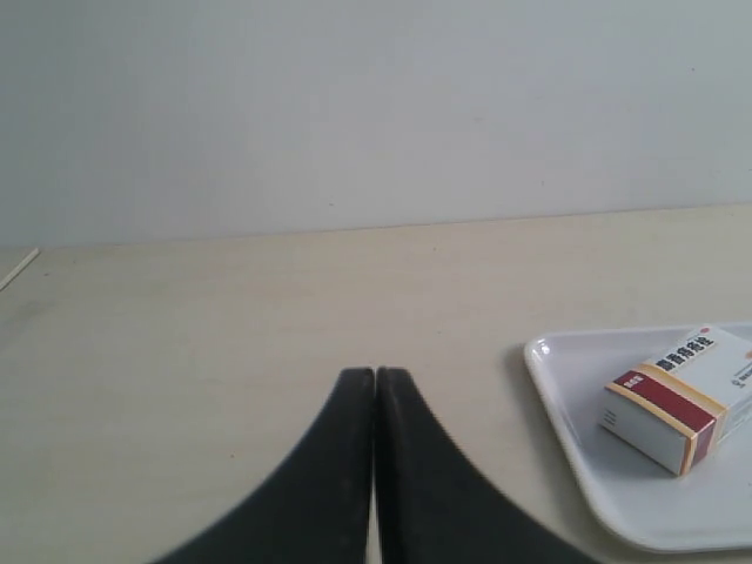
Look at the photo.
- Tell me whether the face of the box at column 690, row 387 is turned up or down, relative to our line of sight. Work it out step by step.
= Normal (right, down, forward): [-0.02, -0.86, -0.52]
Result: up
